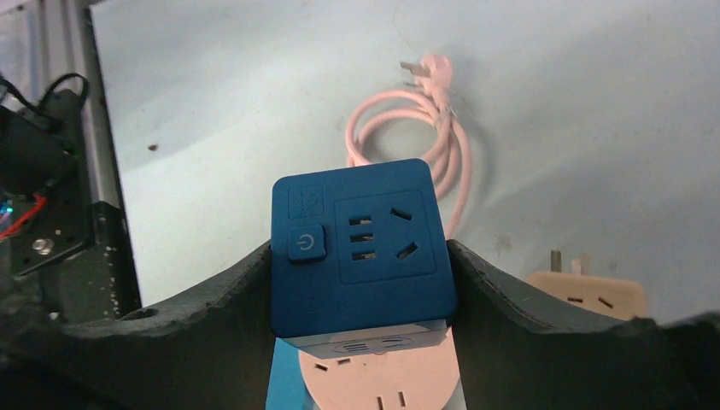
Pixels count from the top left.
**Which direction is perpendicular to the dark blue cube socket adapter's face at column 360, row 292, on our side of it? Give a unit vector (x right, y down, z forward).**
(-0.11, -0.46, -0.88)

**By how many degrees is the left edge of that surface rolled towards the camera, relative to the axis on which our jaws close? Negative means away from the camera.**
-5

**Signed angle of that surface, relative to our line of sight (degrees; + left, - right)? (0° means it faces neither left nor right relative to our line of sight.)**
6

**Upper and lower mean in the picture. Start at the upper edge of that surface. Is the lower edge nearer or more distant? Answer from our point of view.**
Nearer

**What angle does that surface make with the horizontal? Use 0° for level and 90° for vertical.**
5 degrees

